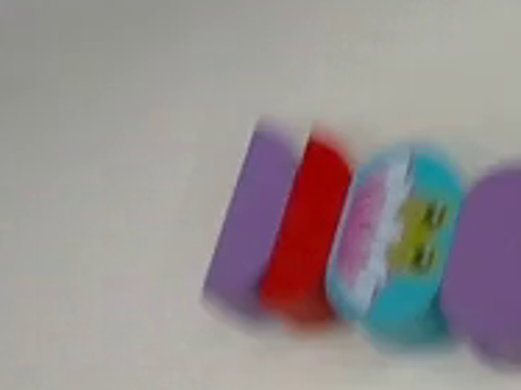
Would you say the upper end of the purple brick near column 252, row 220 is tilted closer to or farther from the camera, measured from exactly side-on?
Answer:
Farther from the camera
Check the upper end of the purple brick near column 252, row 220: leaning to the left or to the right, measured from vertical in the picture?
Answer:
To the right
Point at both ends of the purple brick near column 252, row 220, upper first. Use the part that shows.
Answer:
column 280, row 130 and column 223, row 309
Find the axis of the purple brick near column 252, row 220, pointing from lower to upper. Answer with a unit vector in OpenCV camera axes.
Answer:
x=0.29, y=-0.91, z=0.31
